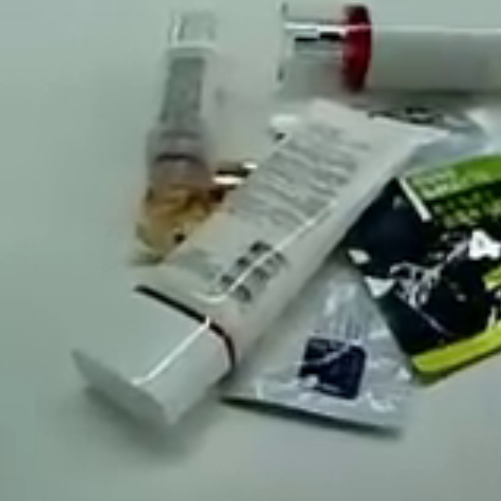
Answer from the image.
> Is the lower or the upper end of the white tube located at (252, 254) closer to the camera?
The lower end
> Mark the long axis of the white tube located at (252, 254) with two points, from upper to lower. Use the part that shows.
(384, 94) and (113, 403)
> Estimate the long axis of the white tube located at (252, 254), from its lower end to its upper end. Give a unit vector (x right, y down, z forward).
[0.52, -0.61, 0.60]
